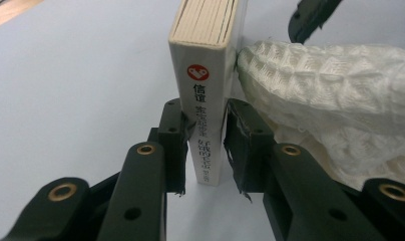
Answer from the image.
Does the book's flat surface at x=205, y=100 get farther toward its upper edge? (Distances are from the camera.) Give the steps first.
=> Normal (right, down, forward): [-0.13, 0.77, -0.62]
Result: no
